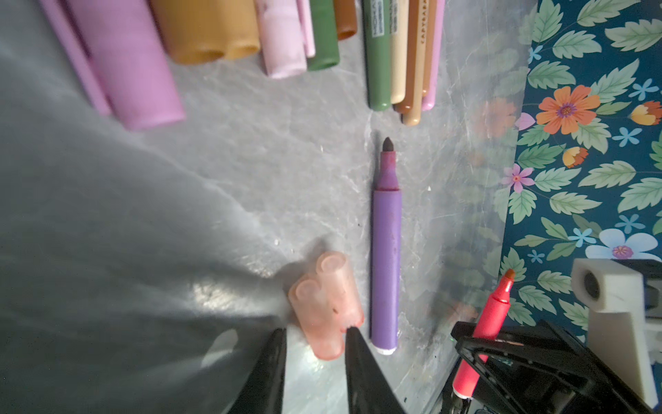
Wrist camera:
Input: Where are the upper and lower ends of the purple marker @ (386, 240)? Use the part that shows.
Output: (388, 137) and (384, 354)
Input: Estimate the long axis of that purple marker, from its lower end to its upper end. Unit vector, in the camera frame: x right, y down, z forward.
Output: (-0.03, -0.98, -0.19)
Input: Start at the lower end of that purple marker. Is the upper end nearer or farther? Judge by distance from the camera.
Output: Nearer
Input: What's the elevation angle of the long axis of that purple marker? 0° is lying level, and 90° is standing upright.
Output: 1 deg
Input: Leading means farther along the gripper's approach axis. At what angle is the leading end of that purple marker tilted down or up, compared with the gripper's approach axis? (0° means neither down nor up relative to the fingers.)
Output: Up by 75 deg
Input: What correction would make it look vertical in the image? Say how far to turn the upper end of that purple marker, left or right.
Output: Turn it left by 1 deg
